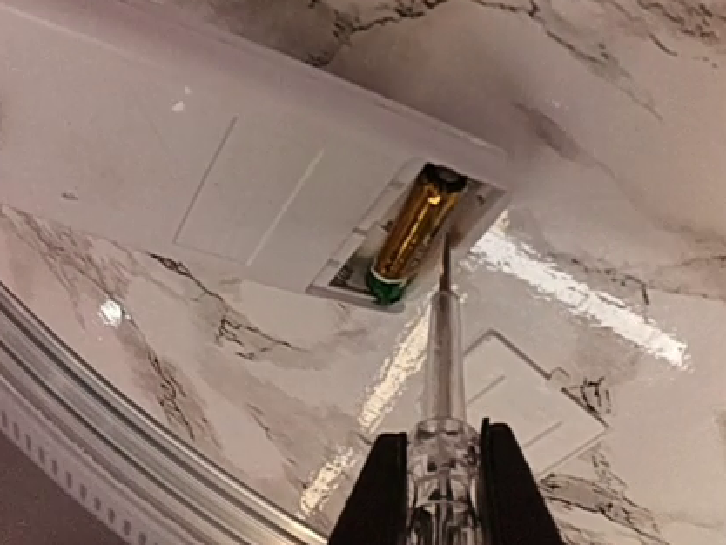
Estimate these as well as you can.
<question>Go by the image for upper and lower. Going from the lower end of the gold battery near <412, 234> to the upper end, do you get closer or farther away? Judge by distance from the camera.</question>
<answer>Closer</answer>
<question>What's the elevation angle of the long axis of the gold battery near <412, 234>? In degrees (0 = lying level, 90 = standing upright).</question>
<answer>11°</answer>
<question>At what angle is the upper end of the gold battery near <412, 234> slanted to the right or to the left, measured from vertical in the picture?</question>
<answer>29° right</answer>
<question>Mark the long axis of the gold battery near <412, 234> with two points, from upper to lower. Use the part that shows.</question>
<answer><449, 169> and <376, 299></answer>
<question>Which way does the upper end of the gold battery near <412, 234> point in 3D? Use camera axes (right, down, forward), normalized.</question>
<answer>(0.33, -0.64, -0.70)</answer>
